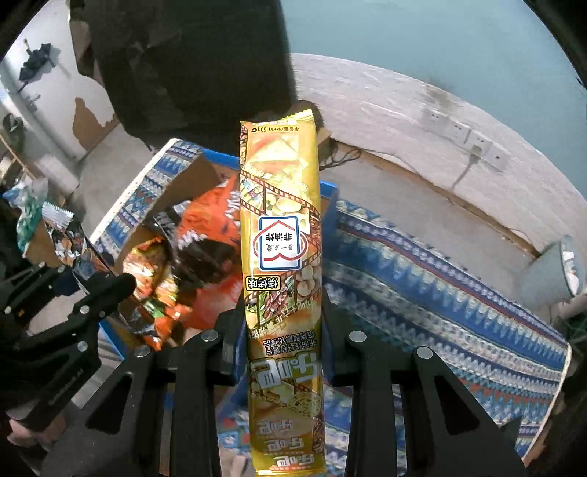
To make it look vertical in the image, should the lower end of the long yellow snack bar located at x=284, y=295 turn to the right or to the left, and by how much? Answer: turn it left by 2 degrees
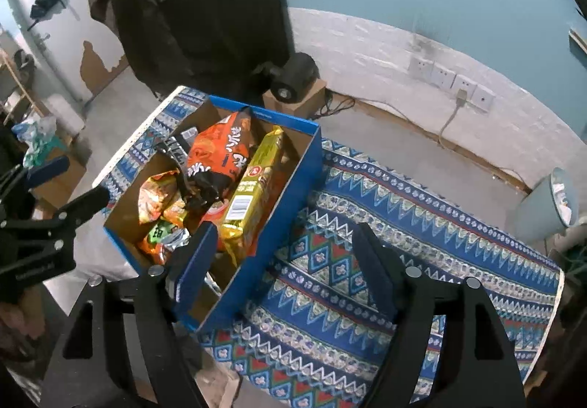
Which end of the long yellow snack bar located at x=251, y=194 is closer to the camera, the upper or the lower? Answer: lower
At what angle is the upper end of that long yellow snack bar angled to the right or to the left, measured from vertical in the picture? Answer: right by 21 degrees
